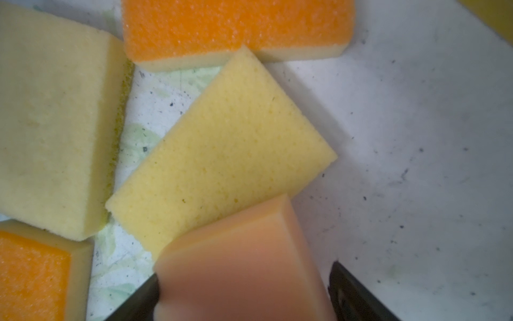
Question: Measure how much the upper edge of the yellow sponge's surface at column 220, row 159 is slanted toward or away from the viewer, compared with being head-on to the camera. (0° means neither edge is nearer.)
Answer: Toward the viewer by 4°.

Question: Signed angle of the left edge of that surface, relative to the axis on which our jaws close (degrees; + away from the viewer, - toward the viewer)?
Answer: 8

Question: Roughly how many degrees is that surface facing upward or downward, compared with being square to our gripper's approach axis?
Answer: Upward by 20°.

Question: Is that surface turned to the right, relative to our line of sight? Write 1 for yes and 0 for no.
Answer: 0

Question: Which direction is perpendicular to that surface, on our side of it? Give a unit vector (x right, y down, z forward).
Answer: x=-0.09, y=0.07, z=-0.99

